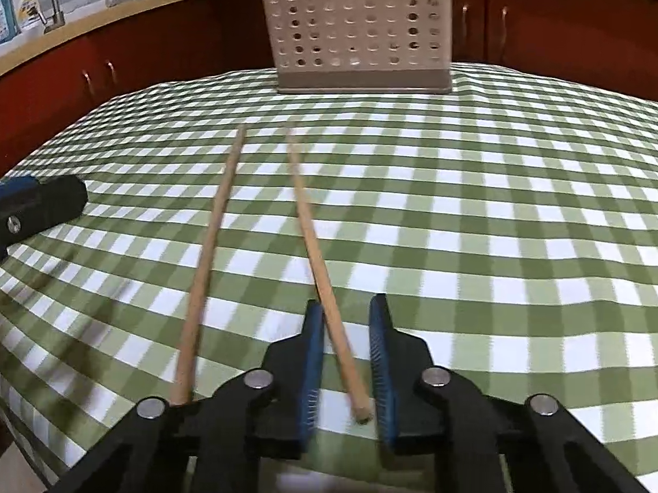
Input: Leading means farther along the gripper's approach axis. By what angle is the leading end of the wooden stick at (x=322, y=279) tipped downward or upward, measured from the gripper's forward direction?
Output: upward by 22°
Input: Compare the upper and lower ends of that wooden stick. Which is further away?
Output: the upper end
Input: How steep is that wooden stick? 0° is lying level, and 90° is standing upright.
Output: 1°
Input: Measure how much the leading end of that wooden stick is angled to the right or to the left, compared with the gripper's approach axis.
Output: to the left by 14°
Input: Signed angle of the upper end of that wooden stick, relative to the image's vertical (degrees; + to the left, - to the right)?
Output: 15
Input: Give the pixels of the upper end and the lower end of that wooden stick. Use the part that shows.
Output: (x=285, y=133) and (x=363, y=422)
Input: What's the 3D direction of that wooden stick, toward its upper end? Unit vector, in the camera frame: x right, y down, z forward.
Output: [-0.20, -0.63, 0.75]
